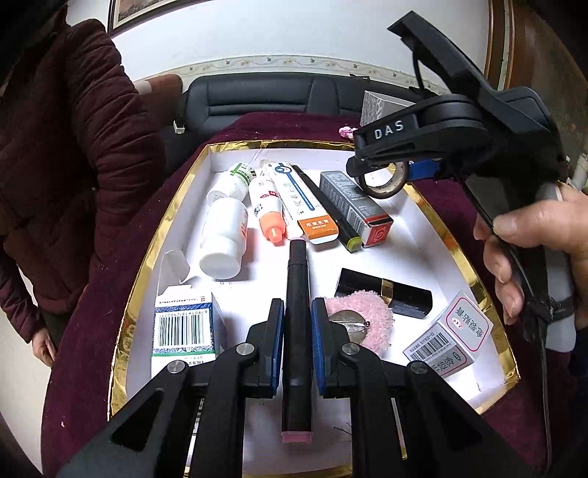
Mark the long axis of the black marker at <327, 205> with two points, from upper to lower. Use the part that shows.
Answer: <293, 163> and <360, 249>
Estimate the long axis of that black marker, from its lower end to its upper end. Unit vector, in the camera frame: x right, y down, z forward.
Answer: (-0.36, -0.68, 0.63)
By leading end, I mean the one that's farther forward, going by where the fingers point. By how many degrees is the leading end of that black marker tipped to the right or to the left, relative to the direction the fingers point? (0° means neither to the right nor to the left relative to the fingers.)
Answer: 25 degrees to the left.
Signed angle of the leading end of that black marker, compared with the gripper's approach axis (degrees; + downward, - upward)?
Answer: -34
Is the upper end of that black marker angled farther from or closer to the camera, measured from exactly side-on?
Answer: Farther from the camera.
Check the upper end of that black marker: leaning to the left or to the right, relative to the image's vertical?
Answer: To the left.
